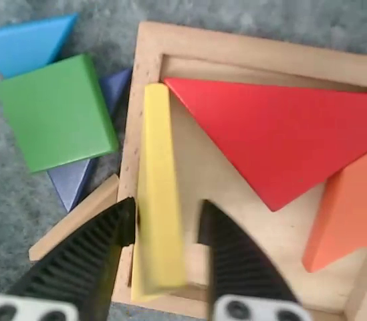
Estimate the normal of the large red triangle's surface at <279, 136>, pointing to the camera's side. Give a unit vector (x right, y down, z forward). (0.01, 0.27, -0.96)
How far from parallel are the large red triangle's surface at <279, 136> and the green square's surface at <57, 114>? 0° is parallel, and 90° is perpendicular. 2°
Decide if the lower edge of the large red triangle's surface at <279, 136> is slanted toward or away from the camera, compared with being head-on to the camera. Away
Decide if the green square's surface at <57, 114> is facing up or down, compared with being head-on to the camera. Down
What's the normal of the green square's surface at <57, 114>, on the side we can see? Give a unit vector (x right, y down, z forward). (-0.03, 0.27, -0.96)
